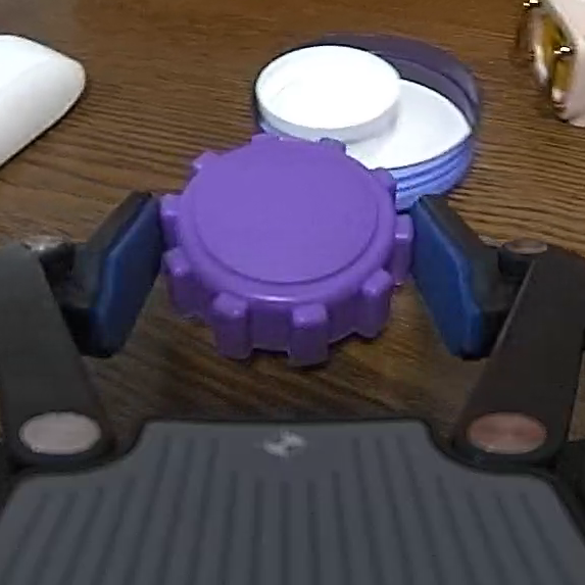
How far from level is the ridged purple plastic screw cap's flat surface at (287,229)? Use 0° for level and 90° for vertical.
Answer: 7 degrees
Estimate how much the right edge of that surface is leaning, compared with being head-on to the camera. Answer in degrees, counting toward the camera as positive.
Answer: -1
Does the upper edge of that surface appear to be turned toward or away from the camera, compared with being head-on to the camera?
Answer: Away
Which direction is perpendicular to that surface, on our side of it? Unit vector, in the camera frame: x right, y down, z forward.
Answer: (0.02, -0.55, -0.84)
